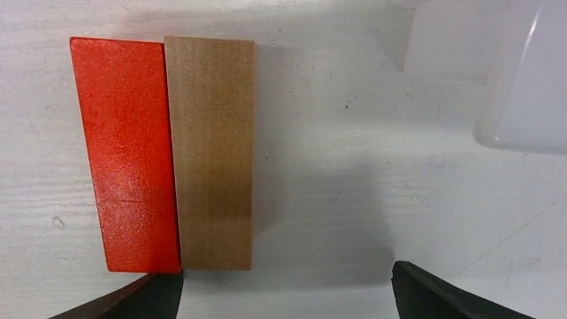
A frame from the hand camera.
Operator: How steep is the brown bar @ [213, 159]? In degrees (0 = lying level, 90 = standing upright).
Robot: 1 deg
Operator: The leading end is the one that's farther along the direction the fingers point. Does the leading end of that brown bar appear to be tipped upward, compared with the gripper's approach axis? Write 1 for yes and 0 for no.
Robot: 1
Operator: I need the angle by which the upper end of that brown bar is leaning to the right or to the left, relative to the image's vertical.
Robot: 0 deg
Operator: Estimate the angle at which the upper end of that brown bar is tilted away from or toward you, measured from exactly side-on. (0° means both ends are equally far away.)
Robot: 16 deg toward me
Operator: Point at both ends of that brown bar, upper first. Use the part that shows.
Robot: [215, 37] and [213, 271]
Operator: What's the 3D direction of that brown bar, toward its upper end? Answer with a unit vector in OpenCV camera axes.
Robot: x=0.09, y=-0.97, z=-0.23
